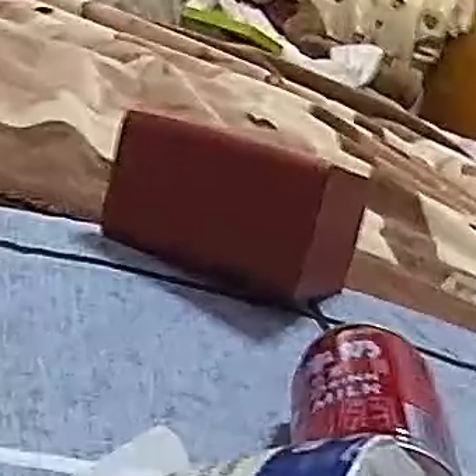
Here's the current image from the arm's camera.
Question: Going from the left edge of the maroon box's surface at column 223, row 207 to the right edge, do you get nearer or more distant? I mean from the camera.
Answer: nearer

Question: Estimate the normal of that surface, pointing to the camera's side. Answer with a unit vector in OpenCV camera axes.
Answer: [-0.33, 0.08, -0.94]

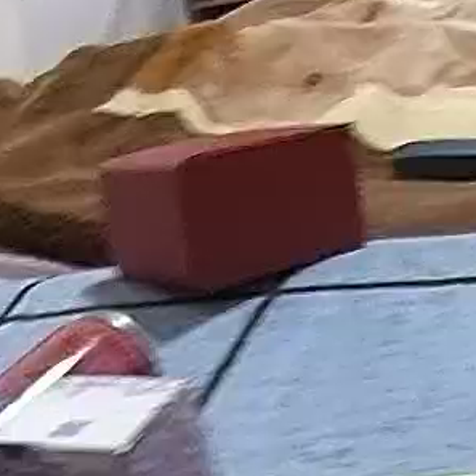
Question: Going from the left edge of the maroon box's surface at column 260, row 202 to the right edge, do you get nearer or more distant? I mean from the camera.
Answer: more distant

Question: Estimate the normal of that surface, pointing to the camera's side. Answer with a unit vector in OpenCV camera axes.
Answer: [0.49, 0.05, -0.87]

